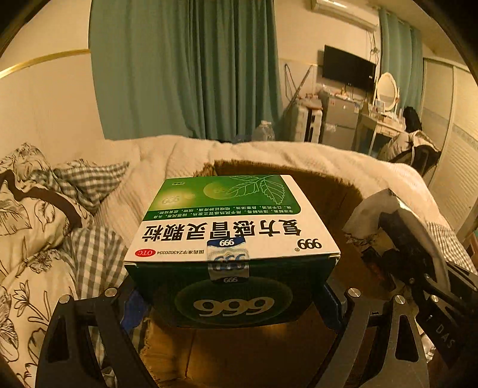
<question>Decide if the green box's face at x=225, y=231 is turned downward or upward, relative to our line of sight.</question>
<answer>Up</answer>
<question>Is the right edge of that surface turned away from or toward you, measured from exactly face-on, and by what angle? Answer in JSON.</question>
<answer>{"direction": "toward", "degrees": 3}</answer>
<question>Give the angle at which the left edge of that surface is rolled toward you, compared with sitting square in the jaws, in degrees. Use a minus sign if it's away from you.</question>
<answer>-2</answer>
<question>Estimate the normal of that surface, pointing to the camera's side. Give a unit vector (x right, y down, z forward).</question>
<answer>[0.00, -0.84, -0.54]</answer>
